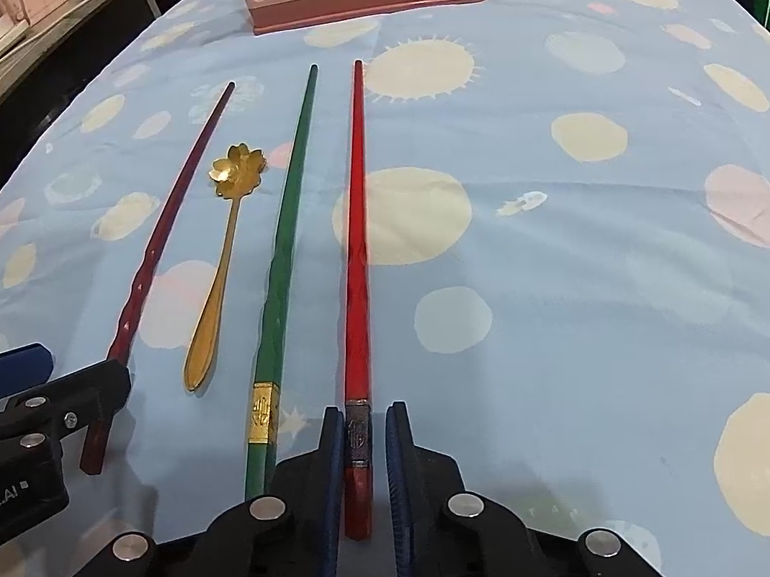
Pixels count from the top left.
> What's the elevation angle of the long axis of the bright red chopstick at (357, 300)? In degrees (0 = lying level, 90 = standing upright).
1°
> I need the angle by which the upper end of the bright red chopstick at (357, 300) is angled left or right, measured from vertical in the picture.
0°
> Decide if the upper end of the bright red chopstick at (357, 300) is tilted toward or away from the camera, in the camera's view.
Away
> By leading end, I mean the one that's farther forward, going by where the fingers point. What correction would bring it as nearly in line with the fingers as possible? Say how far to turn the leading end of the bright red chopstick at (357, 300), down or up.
Turn it 44° down
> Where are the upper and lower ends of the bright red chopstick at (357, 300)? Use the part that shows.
(358, 60) and (359, 539)
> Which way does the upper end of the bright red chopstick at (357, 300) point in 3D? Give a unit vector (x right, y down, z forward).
(-0.03, -0.83, 0.56)
